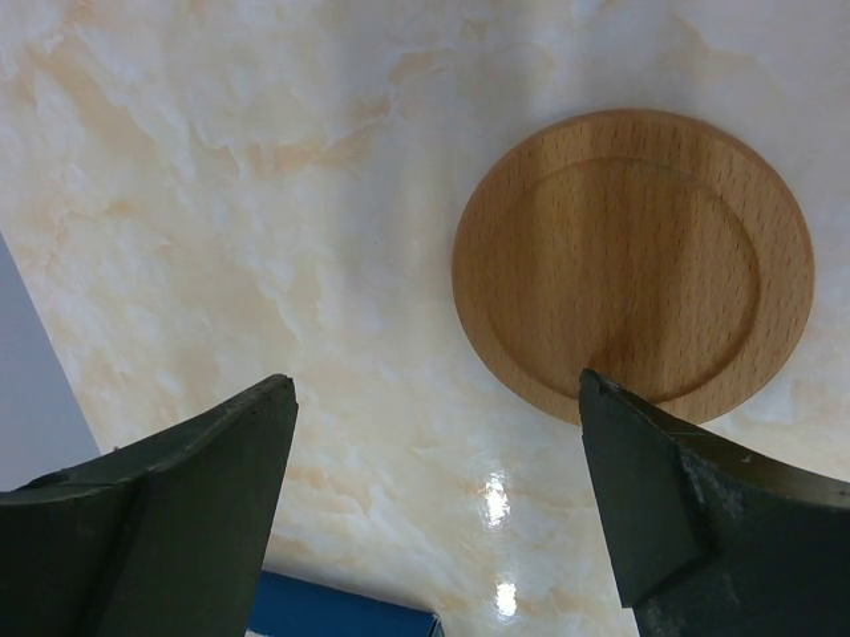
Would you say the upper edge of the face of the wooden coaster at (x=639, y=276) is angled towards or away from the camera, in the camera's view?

towards

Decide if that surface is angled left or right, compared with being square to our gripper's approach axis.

left

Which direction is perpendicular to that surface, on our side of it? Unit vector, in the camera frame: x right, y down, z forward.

[-0.41, 0.39, -0.82]

